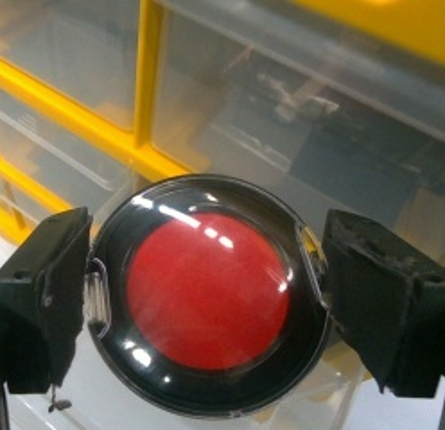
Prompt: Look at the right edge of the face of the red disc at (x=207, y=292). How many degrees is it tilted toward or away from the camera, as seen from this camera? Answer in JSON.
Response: {"direction": "away", "degrees": 3}

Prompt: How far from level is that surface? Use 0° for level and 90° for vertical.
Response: 8°.

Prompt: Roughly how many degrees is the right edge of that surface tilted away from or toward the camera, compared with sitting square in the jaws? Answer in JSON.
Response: {"direction": "toward", "degrees": 3}

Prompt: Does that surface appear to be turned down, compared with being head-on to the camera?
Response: No.

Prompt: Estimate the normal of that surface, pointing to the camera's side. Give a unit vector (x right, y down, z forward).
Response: [0.09, -0.49, -0.87]

